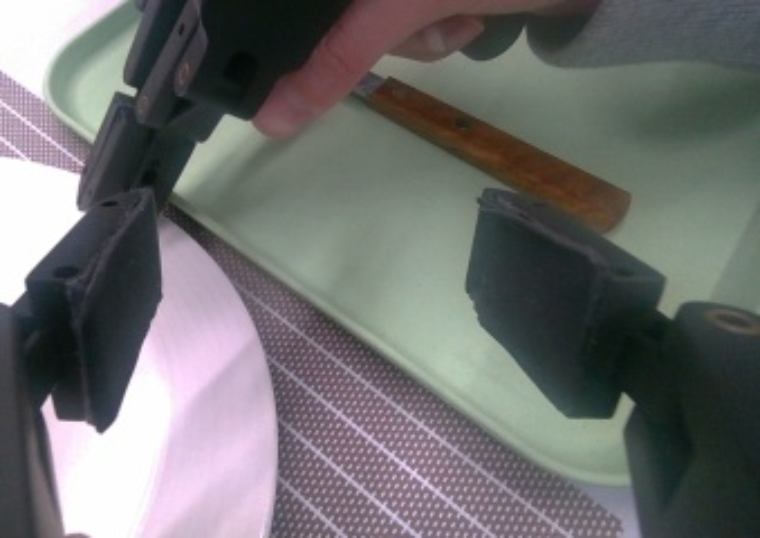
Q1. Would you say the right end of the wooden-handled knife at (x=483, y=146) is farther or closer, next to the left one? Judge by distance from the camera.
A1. Closer.

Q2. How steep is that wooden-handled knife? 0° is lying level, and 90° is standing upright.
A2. 1°.

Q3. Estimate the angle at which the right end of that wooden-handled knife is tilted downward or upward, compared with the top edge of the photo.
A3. Down by 27°.

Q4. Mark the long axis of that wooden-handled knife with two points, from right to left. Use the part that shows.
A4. (x=622, y=219) and (x=358, y=81)

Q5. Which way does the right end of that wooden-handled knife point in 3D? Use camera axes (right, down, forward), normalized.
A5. x=0.81, y=0.55, z=-0.20

